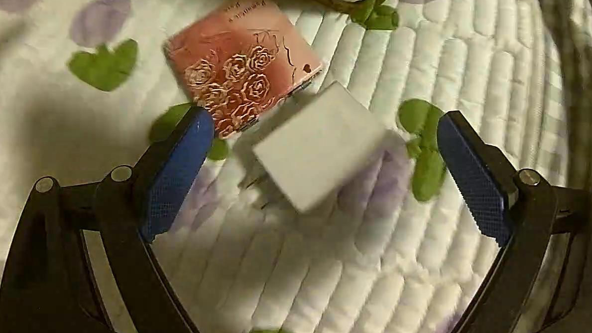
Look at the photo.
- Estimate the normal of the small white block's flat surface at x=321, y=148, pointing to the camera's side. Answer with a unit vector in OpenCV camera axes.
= x=-0.18, y=-0.11, z=-0.98
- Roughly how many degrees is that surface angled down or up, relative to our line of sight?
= Up by 10 deg
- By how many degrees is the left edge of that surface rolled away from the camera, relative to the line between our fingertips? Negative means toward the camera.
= 5
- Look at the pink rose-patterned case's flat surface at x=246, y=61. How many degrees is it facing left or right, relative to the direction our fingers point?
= Right by 9 deg
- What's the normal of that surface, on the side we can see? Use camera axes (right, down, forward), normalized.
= x=0.03, y=-0.02, z=-1.00
